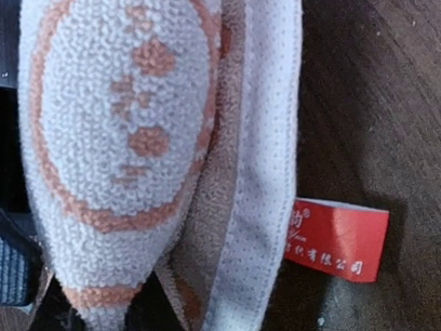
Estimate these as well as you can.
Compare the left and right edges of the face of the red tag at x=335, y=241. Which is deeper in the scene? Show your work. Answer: Normal (right, down, forward): [-0.63, 0.02, -0.78]
Result: left
